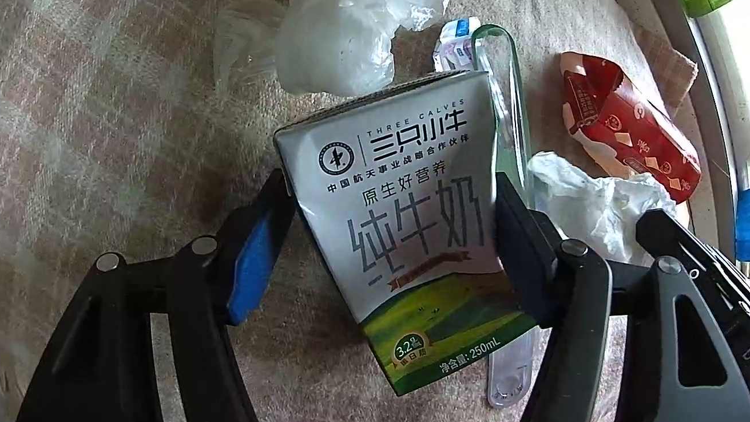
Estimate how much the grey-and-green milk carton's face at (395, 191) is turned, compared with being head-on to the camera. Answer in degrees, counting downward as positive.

25

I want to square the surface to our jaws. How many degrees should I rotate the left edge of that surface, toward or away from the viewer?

turn it 9 degrees away from the viewer

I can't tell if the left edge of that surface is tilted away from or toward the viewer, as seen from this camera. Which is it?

toward the viewer

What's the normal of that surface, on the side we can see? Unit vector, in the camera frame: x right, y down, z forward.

x=0.14, y=0.47, z=-0.87

